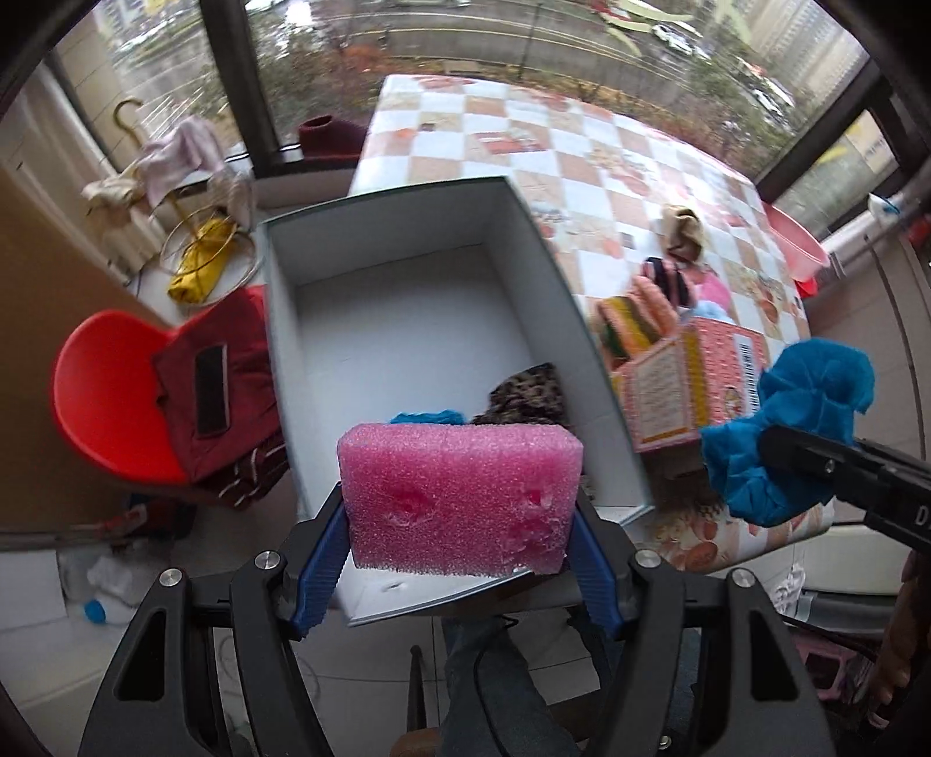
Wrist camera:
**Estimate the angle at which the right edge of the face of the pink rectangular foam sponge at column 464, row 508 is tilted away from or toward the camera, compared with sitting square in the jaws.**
Toward the camera by 2 deg.

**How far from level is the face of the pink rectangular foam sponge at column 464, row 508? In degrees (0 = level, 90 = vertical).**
24 deg.

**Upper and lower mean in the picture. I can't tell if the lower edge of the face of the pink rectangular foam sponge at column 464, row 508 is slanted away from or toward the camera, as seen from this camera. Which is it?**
Away from the camera.

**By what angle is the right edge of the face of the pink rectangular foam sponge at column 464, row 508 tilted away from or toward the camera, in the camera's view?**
Toward the camera by 1 deg.

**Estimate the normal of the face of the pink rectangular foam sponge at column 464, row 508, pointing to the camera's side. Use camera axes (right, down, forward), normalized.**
[-0.01, 0.08, -1.00]

